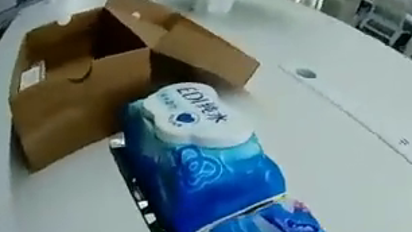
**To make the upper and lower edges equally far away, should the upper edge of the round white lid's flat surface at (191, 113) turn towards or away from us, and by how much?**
Turn it 63 degrees towards us

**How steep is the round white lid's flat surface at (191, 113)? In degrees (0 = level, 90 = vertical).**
6 degrees

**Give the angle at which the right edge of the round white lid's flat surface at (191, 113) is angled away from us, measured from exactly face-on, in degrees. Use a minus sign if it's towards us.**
4

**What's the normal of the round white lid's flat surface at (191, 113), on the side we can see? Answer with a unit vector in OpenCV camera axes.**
[0.06, -0.89, -0.46]

